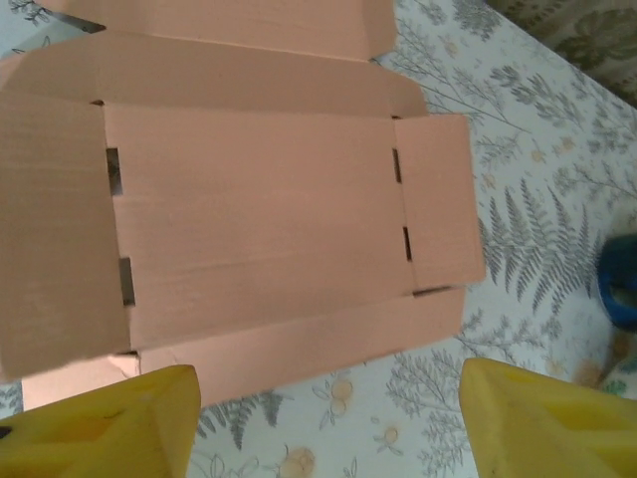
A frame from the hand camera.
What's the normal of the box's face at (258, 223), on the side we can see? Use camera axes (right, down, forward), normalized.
[0.45, -0.08, -0.89]
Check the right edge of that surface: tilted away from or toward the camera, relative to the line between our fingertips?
away
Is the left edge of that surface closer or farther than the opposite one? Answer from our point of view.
closer
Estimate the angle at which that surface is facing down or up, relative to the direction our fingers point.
up by 30°
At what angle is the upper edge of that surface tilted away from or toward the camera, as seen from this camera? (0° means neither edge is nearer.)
away by 7°
